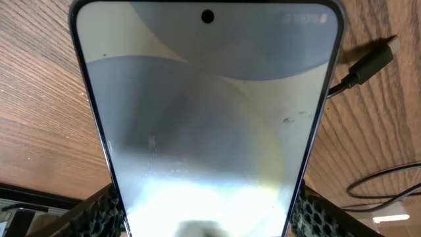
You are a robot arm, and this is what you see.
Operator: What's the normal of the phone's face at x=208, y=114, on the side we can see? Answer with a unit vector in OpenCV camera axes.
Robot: [-0.02, 0.45, -0.89]
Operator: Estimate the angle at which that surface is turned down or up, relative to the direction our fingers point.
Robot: Down by 1°.
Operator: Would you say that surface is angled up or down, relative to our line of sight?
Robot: Down.
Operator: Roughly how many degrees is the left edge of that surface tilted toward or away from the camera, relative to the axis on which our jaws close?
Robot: Away by 1°.
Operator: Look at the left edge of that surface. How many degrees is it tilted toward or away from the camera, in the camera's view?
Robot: Away by 1°.
